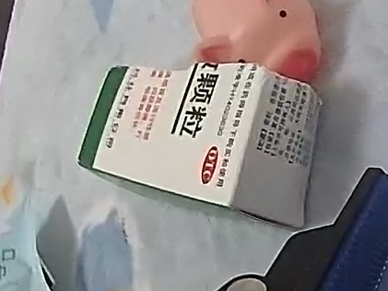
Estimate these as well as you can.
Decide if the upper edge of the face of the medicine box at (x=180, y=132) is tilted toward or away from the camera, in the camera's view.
Away.
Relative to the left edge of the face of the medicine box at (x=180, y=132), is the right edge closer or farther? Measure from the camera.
Closer.
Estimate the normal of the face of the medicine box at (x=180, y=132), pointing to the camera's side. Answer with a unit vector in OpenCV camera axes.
(-0.69, -0.34, -0.64)
